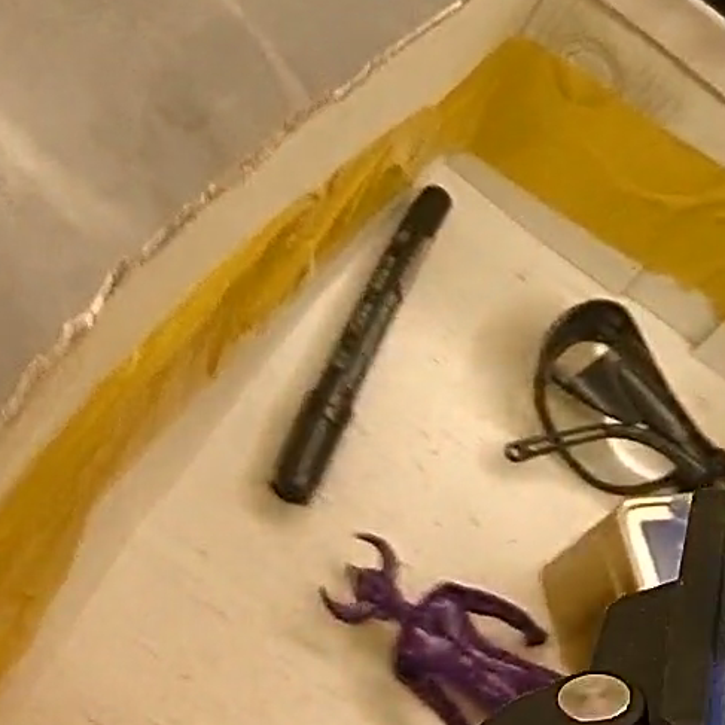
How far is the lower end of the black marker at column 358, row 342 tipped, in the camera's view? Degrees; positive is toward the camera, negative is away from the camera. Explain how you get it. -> Ends: lower column 286, row 501; upper column 438, row 185
Axis, upper to lower (right, down, forward): [-0.36, 0.75, -0.56]
Result: 36
